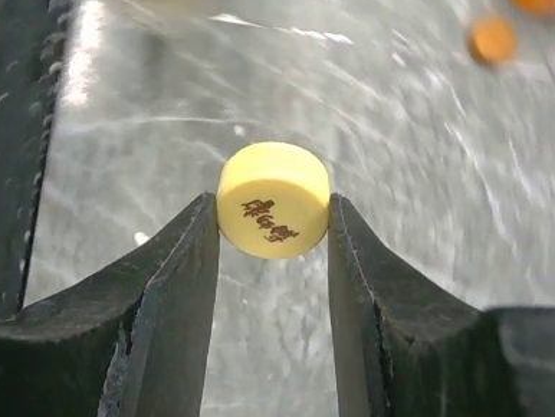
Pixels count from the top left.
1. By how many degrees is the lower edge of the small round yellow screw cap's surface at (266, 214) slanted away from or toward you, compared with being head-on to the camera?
Away from me by 45°
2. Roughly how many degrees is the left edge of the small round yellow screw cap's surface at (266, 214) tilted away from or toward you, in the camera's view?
0°
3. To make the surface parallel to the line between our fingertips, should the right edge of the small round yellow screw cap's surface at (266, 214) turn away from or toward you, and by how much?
Turn it toward me by 3°
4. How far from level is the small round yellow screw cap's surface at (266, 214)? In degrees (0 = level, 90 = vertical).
45°
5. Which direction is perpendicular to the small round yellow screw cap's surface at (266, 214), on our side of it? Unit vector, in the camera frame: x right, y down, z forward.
x=0.01, y=0.70, z=-0.72
